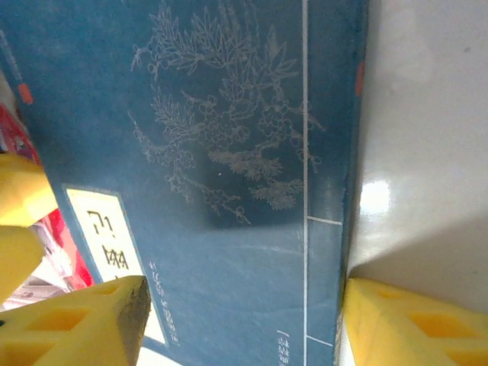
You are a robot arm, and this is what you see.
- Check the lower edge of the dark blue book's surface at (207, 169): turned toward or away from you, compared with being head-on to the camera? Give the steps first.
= Normal (right, down, forward): x=-0.46, y=0.44, z=-0.77
Result: Away
